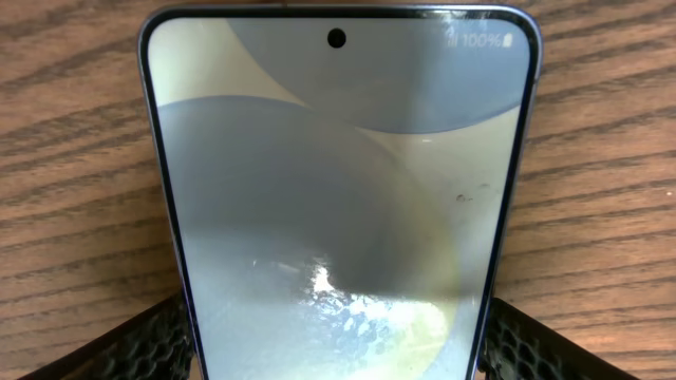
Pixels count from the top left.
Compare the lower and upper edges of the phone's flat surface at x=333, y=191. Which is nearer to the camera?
Upper.

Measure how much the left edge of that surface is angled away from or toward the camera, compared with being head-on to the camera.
1 deg away.

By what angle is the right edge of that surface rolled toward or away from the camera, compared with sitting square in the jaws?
0 deg.

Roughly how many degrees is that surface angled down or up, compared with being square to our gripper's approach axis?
4 deg up.

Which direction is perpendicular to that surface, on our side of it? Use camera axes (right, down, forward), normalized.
[-0.01, 0.37, -0.93]

